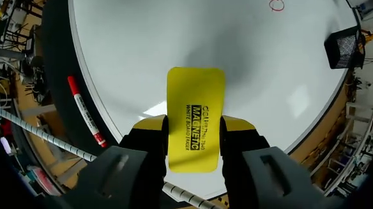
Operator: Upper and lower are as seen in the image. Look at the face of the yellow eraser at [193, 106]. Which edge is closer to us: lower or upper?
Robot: upper
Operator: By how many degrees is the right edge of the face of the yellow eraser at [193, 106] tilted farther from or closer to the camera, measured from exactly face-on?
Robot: farther by 4 deg
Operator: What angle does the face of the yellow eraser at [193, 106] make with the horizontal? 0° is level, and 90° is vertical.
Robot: 4 deg
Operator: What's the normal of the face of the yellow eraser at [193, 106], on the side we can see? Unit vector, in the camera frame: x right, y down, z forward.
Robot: (0.01, 0.18, -0.98)
